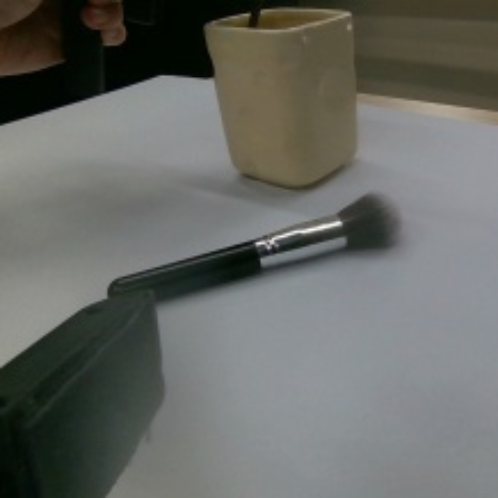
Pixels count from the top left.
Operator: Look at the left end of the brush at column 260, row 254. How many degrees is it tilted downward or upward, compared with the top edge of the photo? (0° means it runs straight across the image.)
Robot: Downward by 16 degrees
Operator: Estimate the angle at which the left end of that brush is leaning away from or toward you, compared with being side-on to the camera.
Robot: Toward me by 6 degrees
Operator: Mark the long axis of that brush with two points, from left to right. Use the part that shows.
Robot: column 110, row 298 and column 396, row 214
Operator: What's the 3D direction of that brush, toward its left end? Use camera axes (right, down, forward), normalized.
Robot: (-0.96, 0.29, -0.07)
